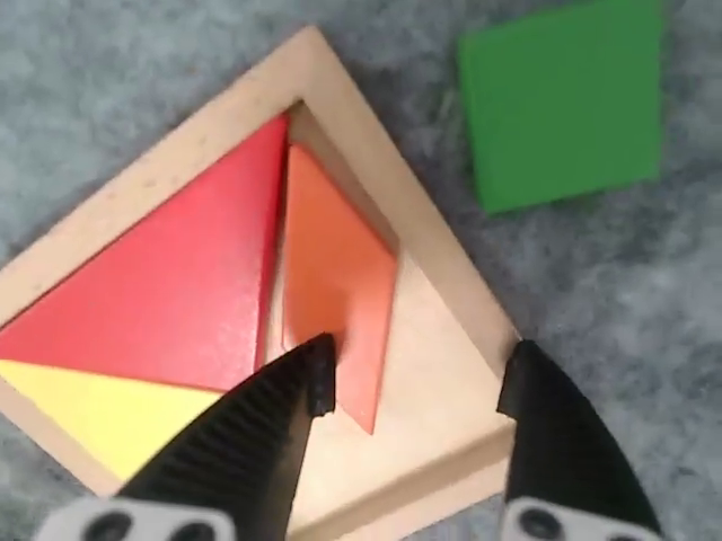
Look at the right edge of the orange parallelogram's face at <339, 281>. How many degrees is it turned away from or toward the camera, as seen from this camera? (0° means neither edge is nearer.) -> Toward the camera by 9°.
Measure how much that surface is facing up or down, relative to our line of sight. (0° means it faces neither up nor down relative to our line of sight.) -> Down by 26°.
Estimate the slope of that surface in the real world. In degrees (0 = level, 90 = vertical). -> 2°.
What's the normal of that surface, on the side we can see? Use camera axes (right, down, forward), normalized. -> (-0.11, 0.41, -0.90)
